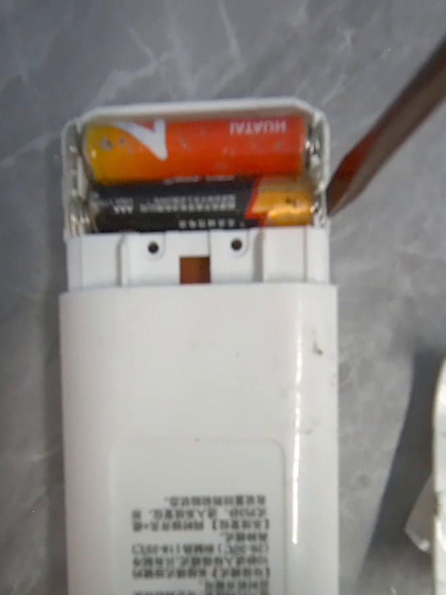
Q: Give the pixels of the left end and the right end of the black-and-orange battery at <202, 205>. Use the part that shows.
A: <89, 211> and <314, 199>
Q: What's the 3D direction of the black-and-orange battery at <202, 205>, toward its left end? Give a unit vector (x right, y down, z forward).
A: (-1.00, 0.03, 0.04)
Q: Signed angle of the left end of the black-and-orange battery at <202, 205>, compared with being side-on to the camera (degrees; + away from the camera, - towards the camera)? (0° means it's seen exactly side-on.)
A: 5
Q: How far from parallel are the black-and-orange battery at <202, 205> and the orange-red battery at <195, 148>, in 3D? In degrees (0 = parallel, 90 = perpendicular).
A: 1°
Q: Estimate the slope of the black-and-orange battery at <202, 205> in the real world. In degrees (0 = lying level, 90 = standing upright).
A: 1°
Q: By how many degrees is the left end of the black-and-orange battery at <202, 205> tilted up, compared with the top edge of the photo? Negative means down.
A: -3
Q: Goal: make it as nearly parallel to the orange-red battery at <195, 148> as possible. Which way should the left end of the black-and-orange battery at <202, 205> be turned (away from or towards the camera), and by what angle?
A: turn it 1° towards the camera
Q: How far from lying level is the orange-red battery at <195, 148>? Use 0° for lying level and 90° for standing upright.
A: 3°
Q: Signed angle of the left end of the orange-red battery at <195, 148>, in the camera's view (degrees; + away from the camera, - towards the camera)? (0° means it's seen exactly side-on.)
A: 4
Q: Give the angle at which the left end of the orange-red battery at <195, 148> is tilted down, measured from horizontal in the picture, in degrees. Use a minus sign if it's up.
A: 2
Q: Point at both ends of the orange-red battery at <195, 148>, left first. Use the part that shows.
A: <84, 153> and <306, 144>
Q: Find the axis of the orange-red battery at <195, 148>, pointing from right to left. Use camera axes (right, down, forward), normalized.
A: (-1.00, 0.01, 0.02)
